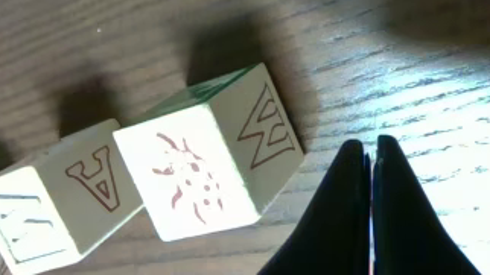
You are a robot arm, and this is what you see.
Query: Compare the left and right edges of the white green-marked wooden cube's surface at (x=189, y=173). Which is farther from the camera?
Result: the left edge
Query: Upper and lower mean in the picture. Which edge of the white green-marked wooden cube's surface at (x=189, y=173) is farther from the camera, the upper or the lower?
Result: the lower edge
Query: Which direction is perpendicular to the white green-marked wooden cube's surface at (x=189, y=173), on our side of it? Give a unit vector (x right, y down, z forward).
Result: (-0.47, 0.42, -0.77)
